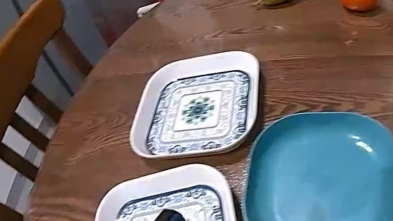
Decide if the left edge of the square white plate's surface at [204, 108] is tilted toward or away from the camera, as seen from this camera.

away

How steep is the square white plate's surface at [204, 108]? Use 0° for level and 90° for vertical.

1°

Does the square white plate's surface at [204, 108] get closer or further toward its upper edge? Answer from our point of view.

further

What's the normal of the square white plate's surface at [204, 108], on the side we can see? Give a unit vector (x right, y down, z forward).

[-0.36, -0.64, -0.68]

